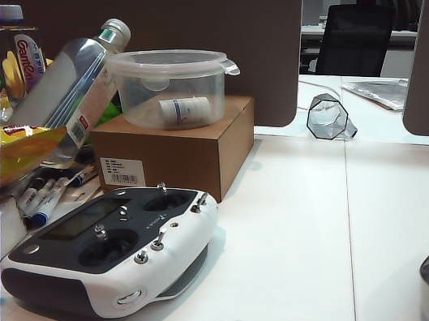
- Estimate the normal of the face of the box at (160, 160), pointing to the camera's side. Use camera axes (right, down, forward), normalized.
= [-0.26, 0.37, -0.89]
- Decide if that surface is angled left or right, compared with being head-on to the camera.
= left
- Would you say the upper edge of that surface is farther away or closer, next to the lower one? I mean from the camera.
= closer
